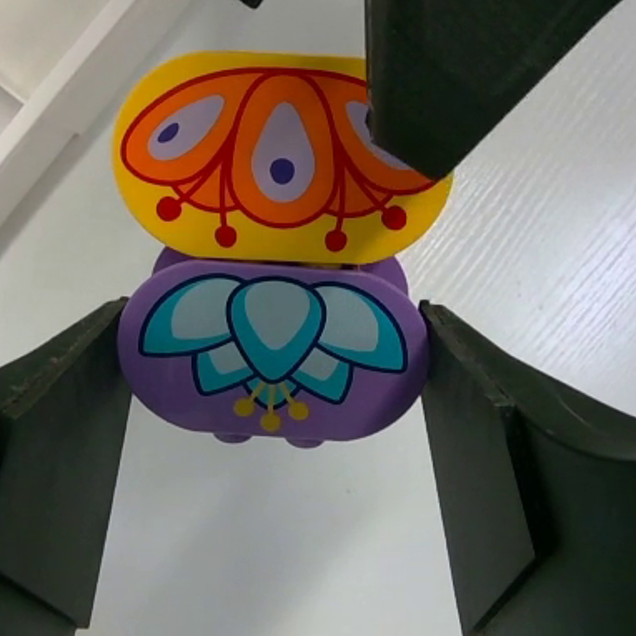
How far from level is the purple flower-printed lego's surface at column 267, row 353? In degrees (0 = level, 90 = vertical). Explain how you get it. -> Normal (right, down, forward): x=0.01, y=0.39, z=-0.92
Up: x=0.06, y=0.10, z=-0.99
Result: 17°
